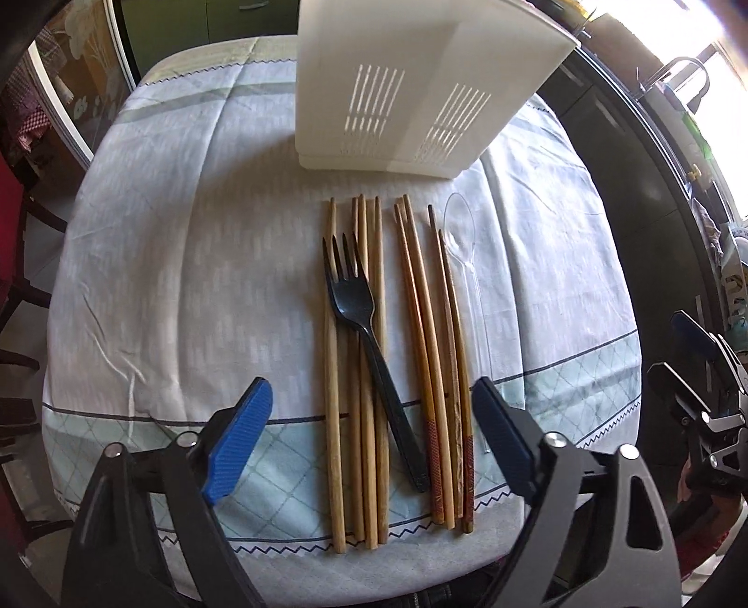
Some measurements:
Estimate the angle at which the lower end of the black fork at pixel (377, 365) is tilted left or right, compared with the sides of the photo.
Right by 21°
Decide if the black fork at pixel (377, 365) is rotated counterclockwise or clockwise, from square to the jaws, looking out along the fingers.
Counterclockwise
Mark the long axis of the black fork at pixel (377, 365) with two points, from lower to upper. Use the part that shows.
(426, 490) and (329, 236)
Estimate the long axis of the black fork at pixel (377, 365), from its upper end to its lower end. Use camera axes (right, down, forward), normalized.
[0.35, 0.93, -0.11]
